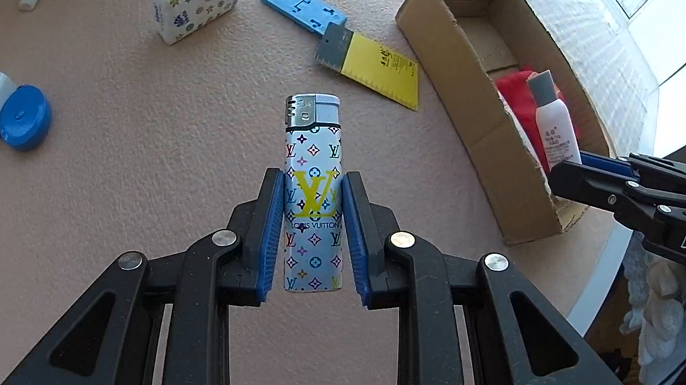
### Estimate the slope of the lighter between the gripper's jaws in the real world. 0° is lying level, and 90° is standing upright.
9 degrees

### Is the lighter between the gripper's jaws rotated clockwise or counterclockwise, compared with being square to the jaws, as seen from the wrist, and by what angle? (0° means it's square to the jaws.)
2 degrees clockwise

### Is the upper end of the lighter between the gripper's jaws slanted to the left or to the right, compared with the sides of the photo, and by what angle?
2 degrees to the right

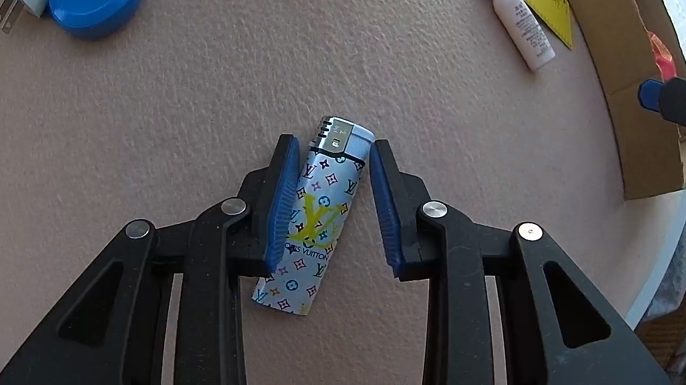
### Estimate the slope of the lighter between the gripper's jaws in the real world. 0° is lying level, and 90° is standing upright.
8 degrees

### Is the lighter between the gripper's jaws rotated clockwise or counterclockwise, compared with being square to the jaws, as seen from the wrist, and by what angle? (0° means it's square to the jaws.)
19 degrees clockwise

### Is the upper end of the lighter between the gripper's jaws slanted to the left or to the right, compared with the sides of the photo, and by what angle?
17 degrees to the right

